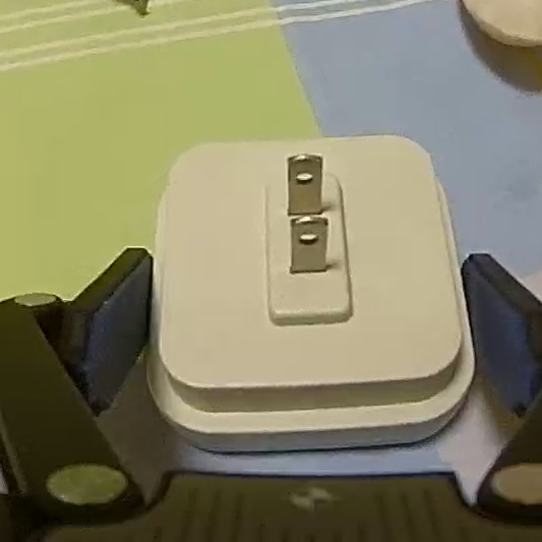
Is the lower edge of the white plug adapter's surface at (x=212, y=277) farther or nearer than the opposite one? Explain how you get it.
Normal (right, down, forward): (-0.04, -0.48, -0.88)
Result: nearer
